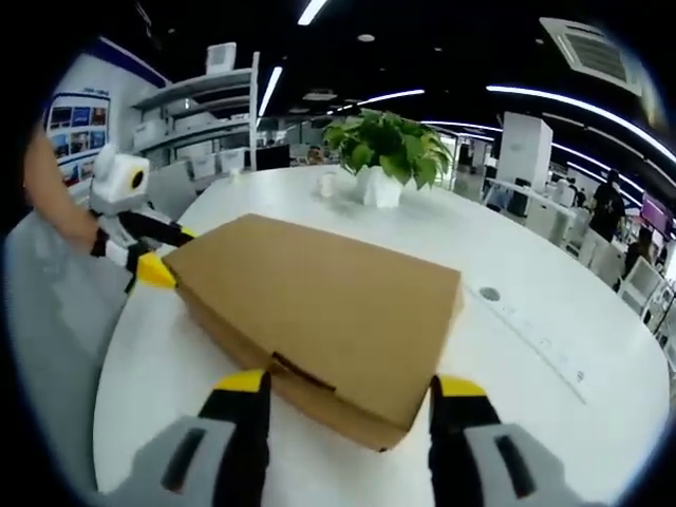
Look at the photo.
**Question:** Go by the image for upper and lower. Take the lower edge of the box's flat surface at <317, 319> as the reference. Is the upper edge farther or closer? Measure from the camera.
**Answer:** farther

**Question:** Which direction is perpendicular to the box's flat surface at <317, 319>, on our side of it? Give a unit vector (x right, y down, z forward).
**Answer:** x=-0.03, y=-0.86, z=-0.51

